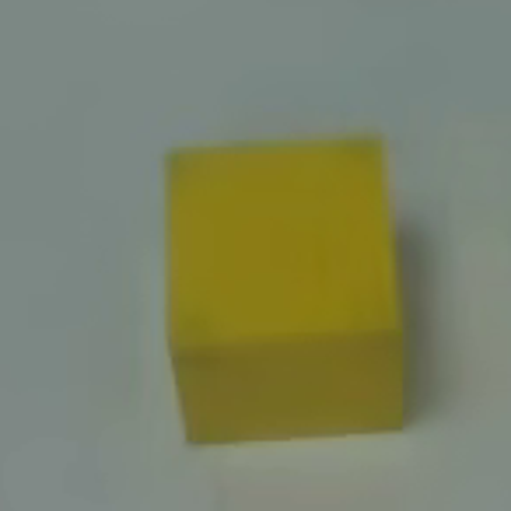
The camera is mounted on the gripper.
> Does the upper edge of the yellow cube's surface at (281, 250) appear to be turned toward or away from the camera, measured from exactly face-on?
Away from the camera
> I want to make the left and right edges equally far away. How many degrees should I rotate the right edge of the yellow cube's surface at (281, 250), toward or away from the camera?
Turn it 4 deg away from the camera
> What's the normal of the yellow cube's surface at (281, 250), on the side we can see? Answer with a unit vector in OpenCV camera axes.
x=-0.07, y=-0.53, z=-0.85
